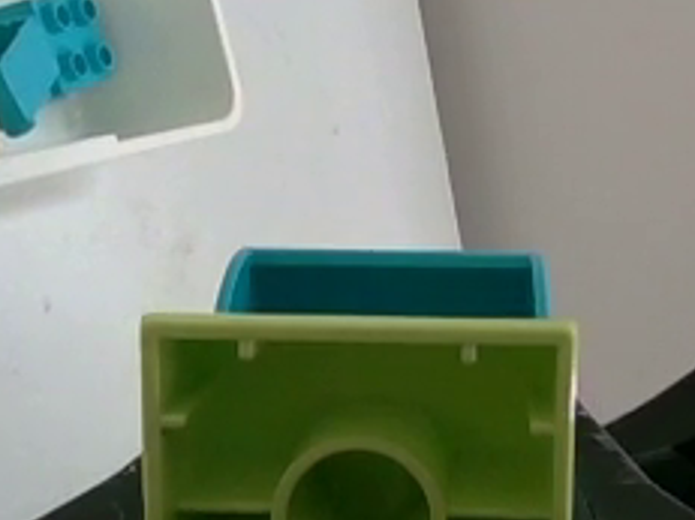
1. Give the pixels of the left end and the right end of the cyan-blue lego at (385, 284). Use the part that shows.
(218, 281) and (549, 286)
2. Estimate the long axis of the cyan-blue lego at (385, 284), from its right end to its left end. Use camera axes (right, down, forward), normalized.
(-0.98, -0.01, 0.18)
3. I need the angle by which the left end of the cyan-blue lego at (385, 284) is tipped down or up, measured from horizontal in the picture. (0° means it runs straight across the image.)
1 deg up
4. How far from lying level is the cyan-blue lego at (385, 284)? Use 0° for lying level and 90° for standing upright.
73 deg
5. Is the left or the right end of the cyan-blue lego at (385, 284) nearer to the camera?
the right end
